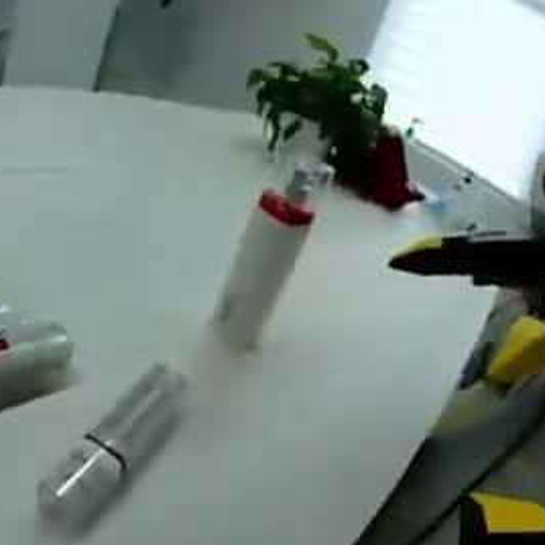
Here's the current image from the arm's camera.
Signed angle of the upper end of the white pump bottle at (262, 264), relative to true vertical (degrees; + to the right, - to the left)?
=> -1
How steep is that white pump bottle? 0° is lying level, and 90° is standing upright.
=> 88 degrees
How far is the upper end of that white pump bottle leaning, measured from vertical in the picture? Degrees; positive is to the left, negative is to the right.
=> -22
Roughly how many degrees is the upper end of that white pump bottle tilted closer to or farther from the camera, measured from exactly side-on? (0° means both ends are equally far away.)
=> 24 degrees closer to the camera
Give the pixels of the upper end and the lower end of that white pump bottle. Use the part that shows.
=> (296, 180) and (227, 348)
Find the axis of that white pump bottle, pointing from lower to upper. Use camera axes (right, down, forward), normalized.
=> x=0.36, y=-0.84, z=-0.40
